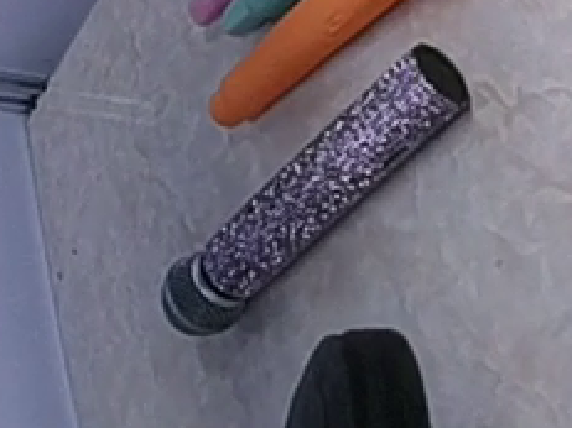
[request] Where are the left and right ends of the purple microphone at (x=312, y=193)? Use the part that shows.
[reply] (x=174, y=325) and (x=452, y=63)
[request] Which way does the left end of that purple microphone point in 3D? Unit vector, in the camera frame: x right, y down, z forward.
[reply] (-0.58, 0.55, 0.60)
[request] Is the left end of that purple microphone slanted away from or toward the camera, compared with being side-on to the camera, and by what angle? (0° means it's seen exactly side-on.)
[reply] Away by 37 deg
